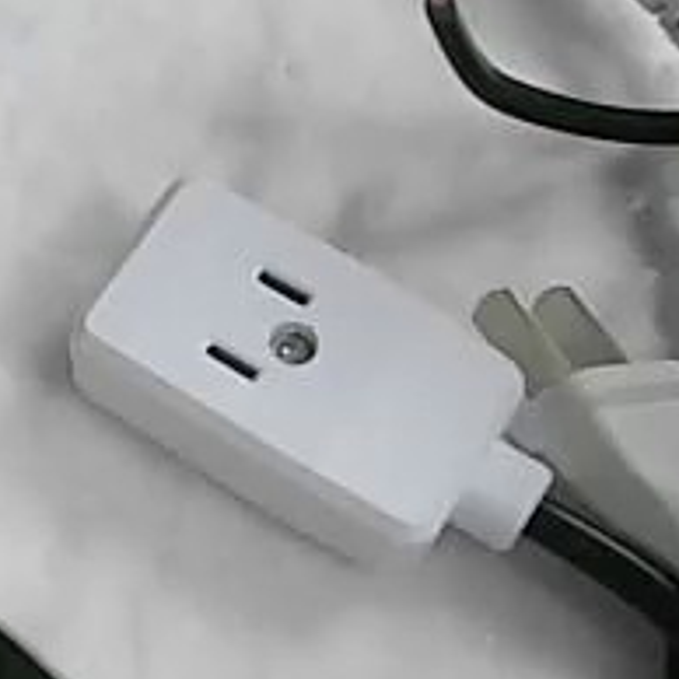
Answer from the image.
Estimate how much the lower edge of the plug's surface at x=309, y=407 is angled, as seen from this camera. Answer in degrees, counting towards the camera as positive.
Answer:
22
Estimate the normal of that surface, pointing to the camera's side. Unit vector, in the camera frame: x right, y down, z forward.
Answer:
[0.14, -0.40, -0.90]
